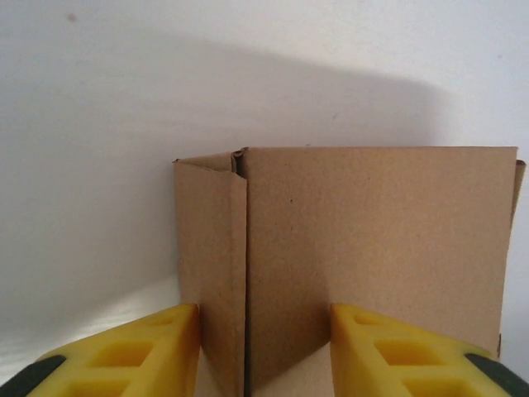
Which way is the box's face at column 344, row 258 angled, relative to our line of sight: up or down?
down

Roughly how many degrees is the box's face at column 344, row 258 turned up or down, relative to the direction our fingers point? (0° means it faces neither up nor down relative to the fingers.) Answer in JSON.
{"direction": "up", "degrees": 18}

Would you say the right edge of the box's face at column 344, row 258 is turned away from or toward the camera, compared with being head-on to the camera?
away

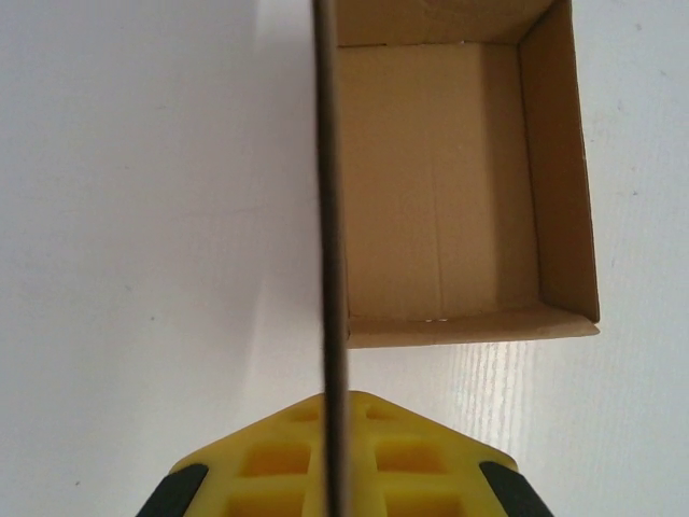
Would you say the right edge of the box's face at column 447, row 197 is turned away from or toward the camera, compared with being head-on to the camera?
away

